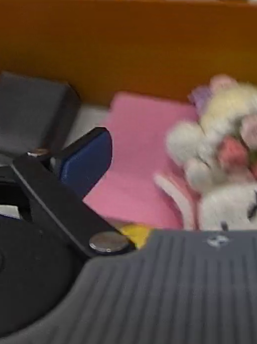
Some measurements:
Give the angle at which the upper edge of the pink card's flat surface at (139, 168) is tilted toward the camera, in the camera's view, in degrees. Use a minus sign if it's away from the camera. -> -25
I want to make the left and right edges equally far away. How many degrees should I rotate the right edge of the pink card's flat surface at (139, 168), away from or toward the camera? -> Turn it away from the camera by 7 degrees.
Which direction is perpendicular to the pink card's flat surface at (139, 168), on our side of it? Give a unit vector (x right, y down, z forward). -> x=-0.14, y=-0.42, z=-0.90
